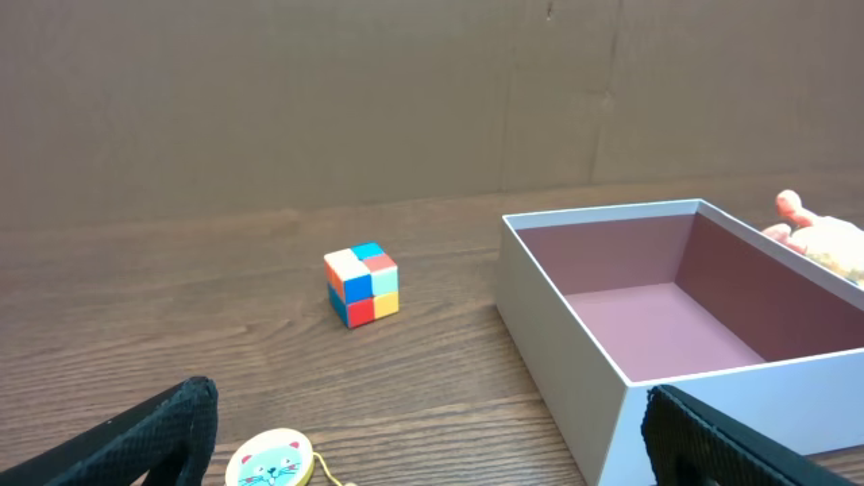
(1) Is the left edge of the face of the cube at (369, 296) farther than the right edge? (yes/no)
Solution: no
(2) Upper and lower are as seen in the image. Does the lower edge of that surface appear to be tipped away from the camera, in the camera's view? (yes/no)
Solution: yes
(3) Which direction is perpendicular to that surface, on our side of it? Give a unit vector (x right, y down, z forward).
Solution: (0.47, 0.45, -0.76)
